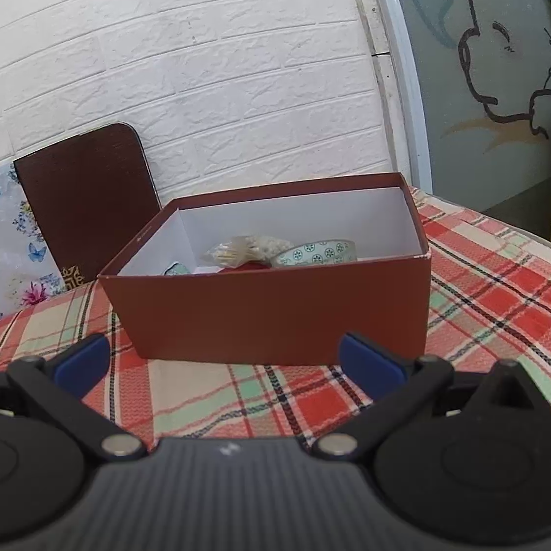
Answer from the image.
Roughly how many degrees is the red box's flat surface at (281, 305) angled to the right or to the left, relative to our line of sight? left by 13°
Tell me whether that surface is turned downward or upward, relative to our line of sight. down
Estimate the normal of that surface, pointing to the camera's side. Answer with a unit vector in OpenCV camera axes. x=-0.18, y=0.58, z=-0.79
